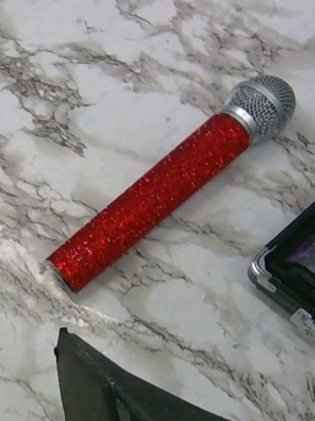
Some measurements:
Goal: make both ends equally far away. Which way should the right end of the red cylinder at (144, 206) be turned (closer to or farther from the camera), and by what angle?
turn it closer to the camera by 16 degrees
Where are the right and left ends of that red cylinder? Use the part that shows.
(239, 123) and (61, 278)
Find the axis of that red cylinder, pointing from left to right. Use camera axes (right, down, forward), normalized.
[0.71, -0.64, 0.28]
